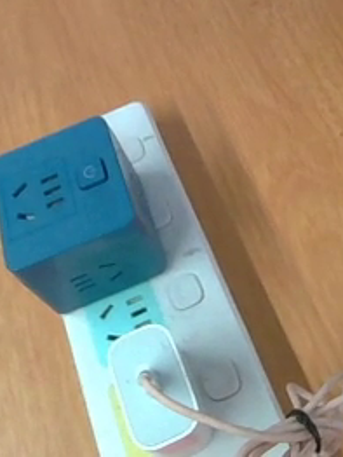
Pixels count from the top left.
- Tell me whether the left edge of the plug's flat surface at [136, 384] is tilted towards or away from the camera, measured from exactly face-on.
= away
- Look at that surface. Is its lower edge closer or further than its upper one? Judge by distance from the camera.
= closer
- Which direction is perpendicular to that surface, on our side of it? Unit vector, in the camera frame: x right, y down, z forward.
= [-0.15, -0.36, -0.92]
